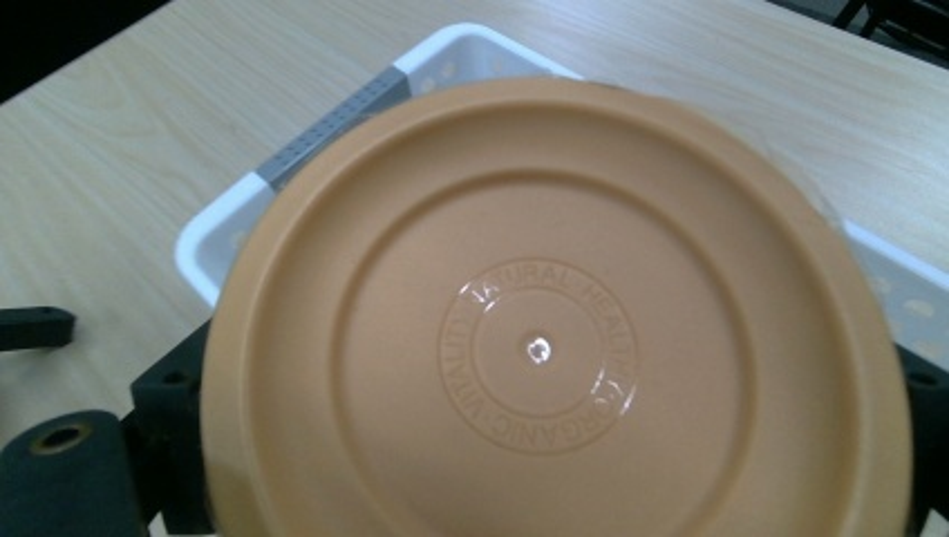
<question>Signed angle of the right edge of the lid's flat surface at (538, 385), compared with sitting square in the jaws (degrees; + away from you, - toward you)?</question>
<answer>-1</answer>
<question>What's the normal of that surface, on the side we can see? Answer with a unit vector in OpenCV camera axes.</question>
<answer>(-0.01, -0.30, -0.95)</answer>
